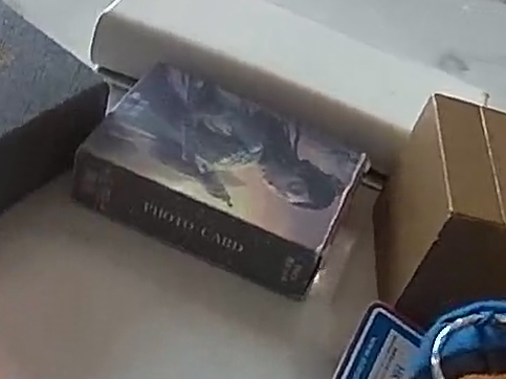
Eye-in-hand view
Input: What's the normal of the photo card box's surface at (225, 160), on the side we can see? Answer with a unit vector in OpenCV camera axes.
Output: x=0.23, y=-0.69, z=-0.69
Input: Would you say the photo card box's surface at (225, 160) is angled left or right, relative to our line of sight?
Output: right
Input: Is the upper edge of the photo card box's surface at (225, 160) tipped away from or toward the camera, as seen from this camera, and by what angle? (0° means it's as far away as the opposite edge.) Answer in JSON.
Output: {"direction": "away", "degrees": 47}
